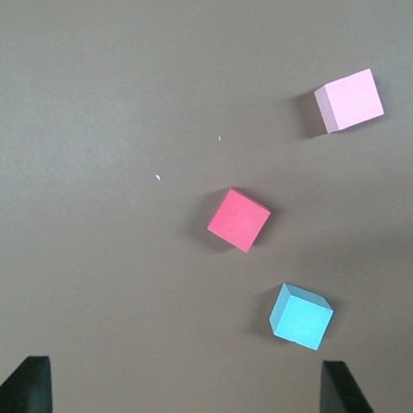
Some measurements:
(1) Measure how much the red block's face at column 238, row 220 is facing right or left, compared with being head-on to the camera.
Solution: 3° right.
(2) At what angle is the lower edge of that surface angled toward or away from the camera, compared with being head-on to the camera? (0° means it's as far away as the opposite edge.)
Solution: 7° away.
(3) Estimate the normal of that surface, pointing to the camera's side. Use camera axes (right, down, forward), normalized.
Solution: x=-0.01, y=0.09, z=-1.00
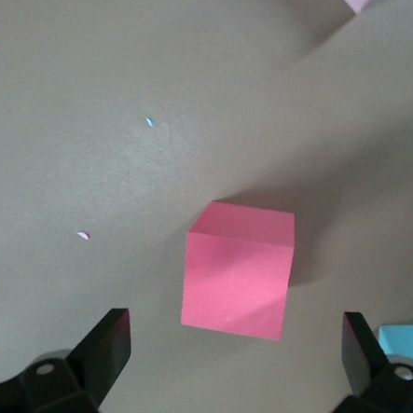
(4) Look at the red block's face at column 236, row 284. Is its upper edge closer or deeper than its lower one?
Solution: Closer.
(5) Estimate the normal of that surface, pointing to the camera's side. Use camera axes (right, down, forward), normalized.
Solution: x=-0.21, y=0.28, z=-0.94
